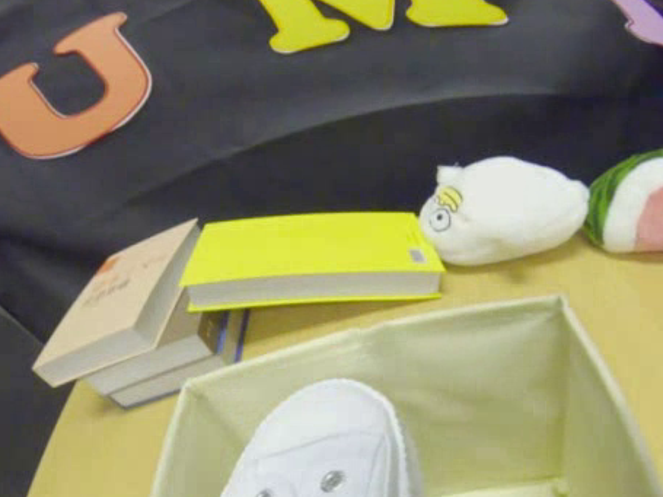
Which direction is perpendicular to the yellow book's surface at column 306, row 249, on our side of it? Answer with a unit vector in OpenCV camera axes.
x=-0.01, y=-0.88, z=-0.47
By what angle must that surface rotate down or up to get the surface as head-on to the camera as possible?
turn it 62° down
